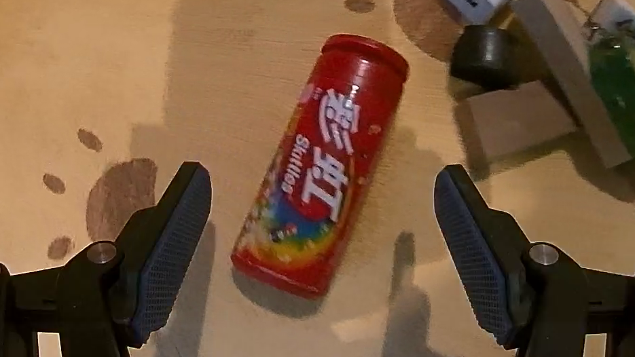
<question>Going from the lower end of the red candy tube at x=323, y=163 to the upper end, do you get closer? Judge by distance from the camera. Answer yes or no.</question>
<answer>no</answer>
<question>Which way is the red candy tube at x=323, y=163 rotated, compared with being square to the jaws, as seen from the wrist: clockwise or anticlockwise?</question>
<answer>clockwise</answer>
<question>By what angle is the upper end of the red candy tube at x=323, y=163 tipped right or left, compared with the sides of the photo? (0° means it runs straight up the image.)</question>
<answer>22° right</answer>
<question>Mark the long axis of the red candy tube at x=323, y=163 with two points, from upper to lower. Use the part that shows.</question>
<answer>x=373, y=40 and x=272, y=285</answer>
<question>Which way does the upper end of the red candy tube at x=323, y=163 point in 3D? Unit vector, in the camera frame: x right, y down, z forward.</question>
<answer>(0.37, -0.91, 0.16)</answer>
